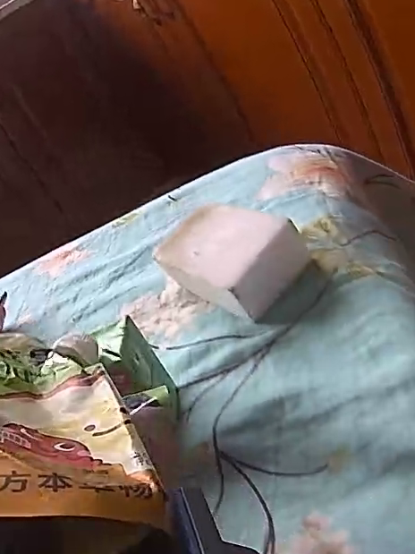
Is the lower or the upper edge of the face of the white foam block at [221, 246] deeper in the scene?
upper

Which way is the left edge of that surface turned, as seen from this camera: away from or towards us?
away

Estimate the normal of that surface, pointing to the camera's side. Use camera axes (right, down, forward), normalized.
[-0.54, -0.62, -0.57]

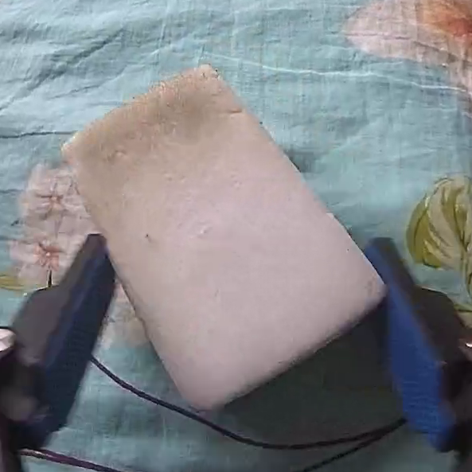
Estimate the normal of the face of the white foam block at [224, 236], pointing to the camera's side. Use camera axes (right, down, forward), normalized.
[-0.12, -0.31, -0.94]

